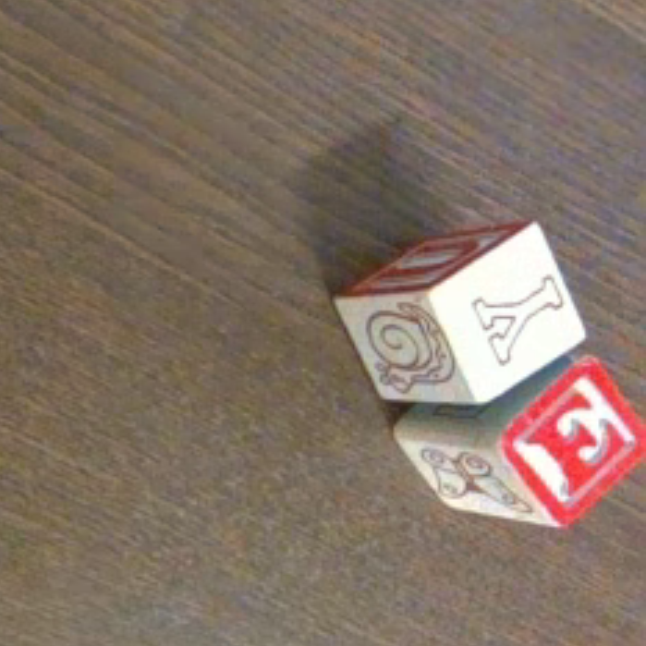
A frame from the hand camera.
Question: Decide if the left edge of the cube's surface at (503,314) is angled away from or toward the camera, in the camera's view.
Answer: toward the camera

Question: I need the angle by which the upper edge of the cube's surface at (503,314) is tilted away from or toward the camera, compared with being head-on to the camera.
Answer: 0 degrees

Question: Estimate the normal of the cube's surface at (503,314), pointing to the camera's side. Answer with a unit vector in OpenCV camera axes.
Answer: x=0.61, y=-0.01, z=-0.79

